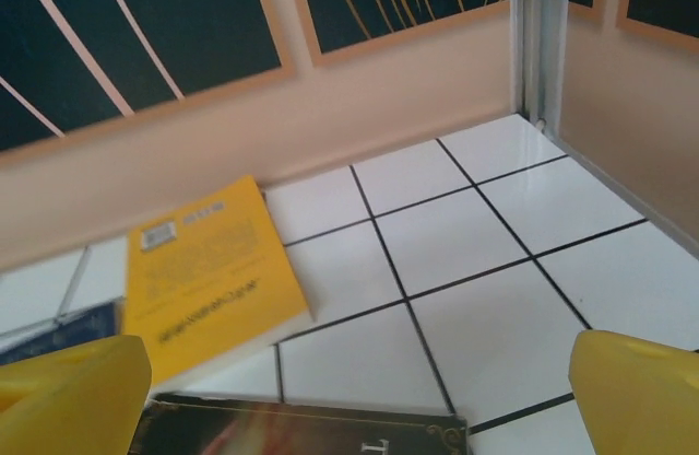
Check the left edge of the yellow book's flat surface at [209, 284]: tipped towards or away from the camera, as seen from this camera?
away from the camera
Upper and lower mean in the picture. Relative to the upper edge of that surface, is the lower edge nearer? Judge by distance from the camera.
yes
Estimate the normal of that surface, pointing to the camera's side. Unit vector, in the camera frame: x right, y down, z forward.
x=-0.24, y=-0.71, z=-0.66
